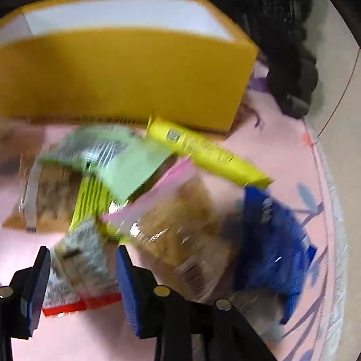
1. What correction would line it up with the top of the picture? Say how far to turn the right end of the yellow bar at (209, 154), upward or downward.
turn it upward by 29°
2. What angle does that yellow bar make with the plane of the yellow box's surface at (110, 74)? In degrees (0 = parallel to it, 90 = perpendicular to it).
23°
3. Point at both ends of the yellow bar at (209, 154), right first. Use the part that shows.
(268, 191) and (147, 124)
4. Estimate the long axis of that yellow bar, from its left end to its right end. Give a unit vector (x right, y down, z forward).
[0.88, 0.46, -0.06]
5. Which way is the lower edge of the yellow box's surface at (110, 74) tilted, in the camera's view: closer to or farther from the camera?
farther from the camera
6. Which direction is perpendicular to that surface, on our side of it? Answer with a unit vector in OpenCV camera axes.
[-0.04, 0.87, -0.50]
